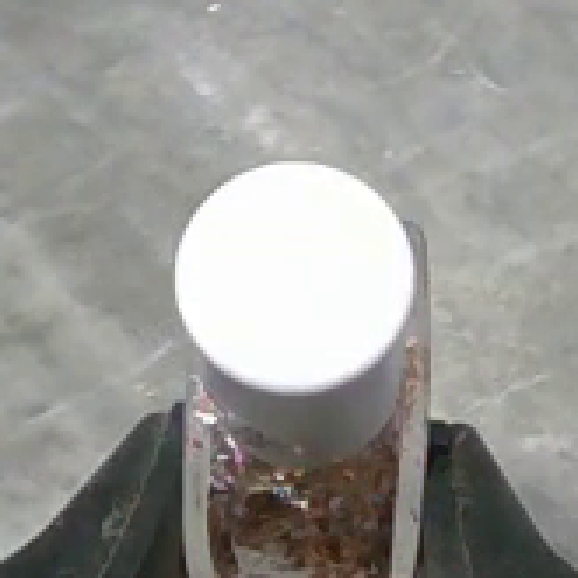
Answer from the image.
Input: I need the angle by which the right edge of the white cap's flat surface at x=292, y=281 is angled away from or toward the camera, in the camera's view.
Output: 4 degrees toward.
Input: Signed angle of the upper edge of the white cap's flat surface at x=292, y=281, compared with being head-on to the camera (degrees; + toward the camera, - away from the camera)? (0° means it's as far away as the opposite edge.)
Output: -3
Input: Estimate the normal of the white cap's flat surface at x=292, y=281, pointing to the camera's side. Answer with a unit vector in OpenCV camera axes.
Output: (-0.07, -0.04, -1.00)
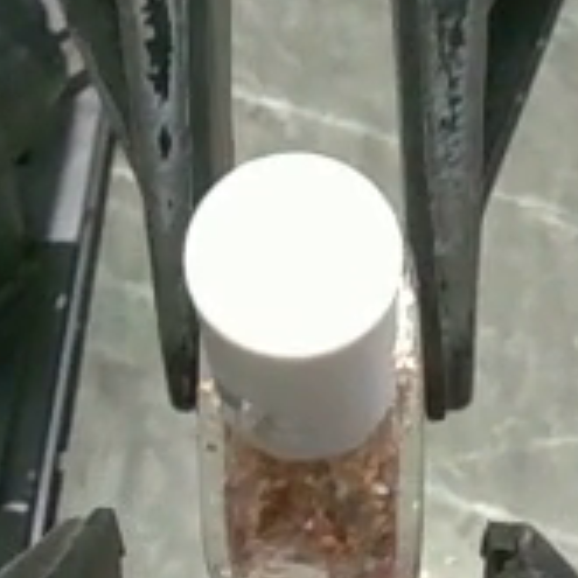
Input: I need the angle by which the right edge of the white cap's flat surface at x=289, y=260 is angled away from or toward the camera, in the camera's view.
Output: 2 degrees toward.
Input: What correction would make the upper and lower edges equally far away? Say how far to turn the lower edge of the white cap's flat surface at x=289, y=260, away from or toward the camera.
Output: Turn it 15 degrees away from the camera.
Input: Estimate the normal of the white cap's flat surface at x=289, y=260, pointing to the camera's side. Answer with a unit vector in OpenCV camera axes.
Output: (-0.03, -0.24, -0.97)
